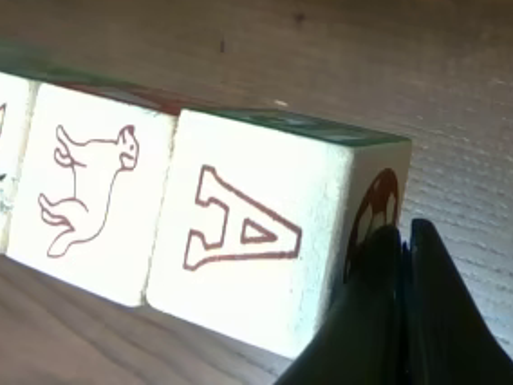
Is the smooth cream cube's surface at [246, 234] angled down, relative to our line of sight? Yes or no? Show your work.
Normal (right, down, forward): (-0.50, 0.10, -0.86)
Result: yes

